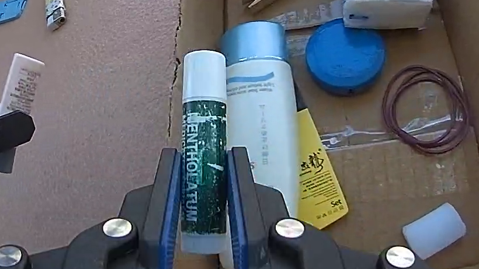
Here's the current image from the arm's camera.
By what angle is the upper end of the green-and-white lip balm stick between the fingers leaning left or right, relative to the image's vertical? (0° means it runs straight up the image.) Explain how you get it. Ends: upper (x=205, y=49); lower (x=204, y=255)
Result: 0°
